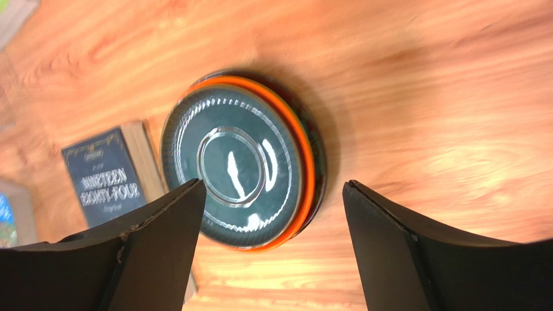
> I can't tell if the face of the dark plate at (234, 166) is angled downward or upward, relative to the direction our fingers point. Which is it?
up
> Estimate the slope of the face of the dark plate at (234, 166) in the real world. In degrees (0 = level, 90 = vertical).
2 degrees
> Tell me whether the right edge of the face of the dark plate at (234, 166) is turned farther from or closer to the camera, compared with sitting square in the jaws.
closer
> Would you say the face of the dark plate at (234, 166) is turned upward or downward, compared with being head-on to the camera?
down
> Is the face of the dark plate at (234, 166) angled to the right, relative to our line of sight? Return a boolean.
false
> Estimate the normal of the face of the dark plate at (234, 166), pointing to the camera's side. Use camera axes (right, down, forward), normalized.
x=-0.43, y=0.23, z=-0.87
